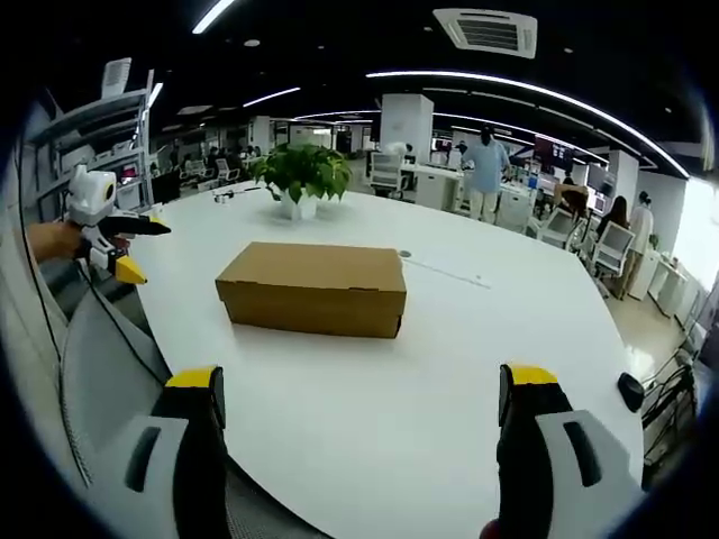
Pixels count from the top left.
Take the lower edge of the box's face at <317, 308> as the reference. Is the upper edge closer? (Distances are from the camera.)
yes
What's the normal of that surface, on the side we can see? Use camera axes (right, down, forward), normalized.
x=-0.03, y=0.52, z=-0.85
